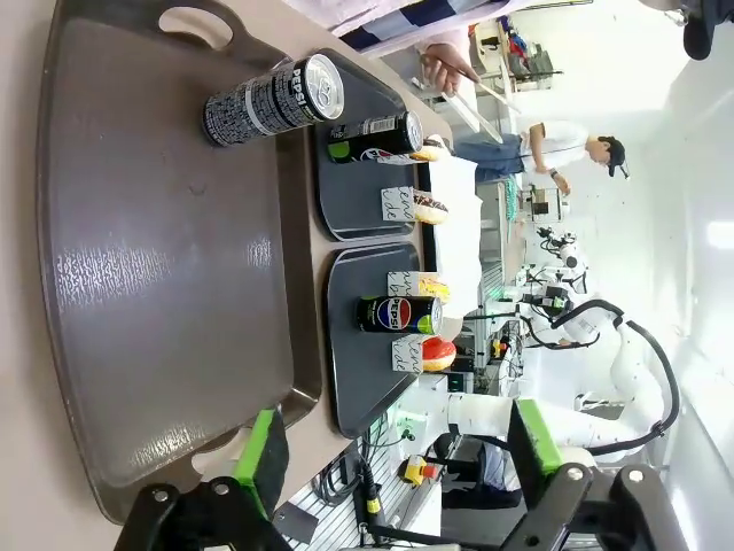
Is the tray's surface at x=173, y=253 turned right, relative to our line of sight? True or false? True
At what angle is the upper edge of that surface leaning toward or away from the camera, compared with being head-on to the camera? 4 degrees away
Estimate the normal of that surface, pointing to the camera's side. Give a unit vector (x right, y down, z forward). (0.89, -0.02, -0.45)
